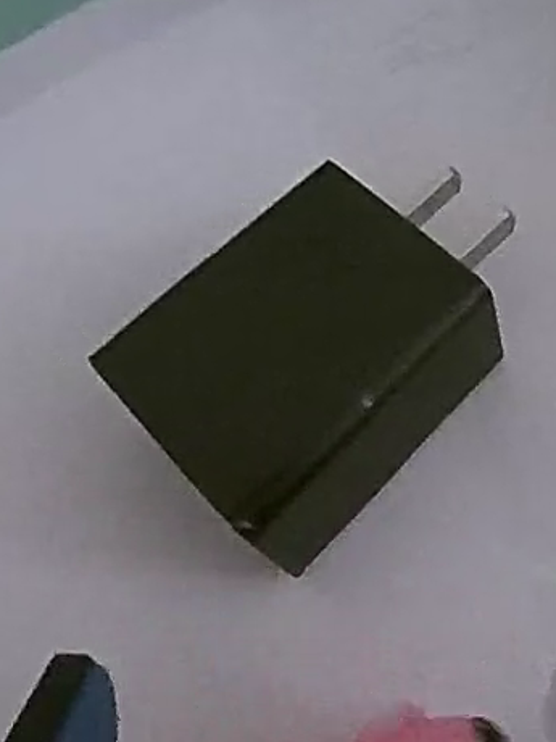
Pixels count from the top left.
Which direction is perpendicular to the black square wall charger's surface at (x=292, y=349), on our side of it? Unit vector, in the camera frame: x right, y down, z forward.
[-0.23, -0.39, -0.89]
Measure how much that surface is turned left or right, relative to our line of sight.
13 degrees left
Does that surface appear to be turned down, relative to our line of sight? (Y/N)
N
